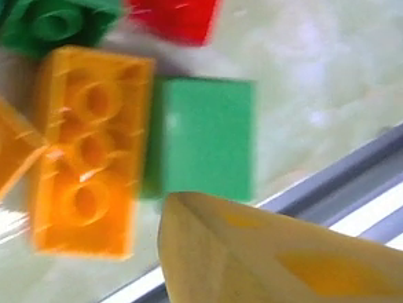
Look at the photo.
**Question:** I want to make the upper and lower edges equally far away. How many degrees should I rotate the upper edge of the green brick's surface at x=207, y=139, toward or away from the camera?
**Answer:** Turn it 7° away from the camera

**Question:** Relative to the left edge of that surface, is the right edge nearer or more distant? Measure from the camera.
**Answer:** More distant

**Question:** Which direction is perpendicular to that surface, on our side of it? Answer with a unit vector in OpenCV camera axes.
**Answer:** (0.55, 0.12, -0.83)

